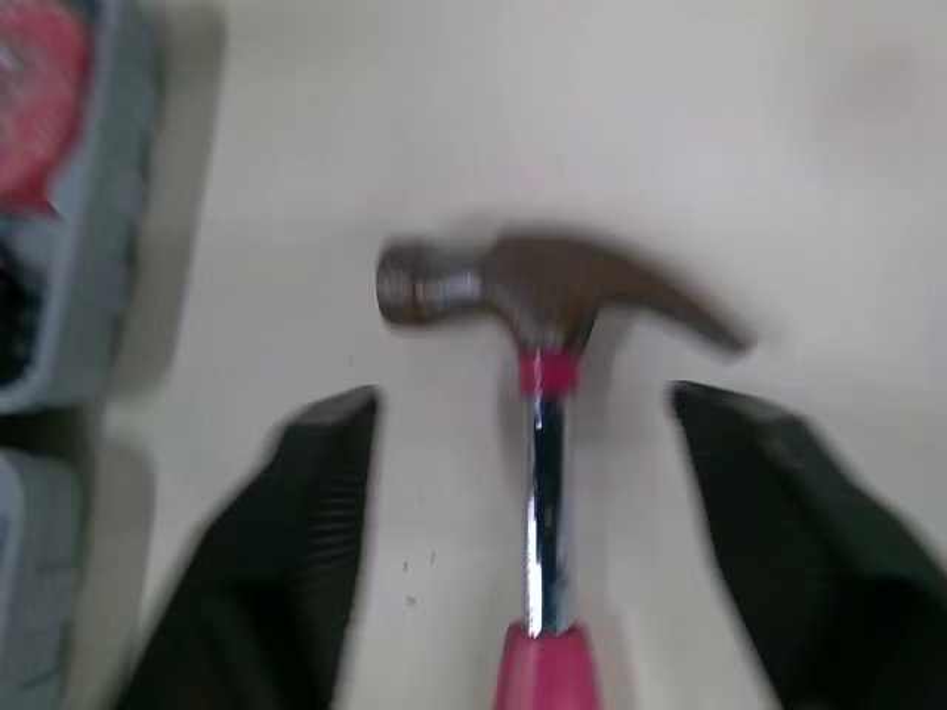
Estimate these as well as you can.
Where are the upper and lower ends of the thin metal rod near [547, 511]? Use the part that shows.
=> [547, 395] and [546, 637]
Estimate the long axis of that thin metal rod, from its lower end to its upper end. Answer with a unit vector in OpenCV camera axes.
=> x=0.02, y=-0.99, z=0.17
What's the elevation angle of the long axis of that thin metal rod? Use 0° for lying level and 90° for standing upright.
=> 0°.
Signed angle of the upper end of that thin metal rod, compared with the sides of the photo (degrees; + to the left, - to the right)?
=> 0
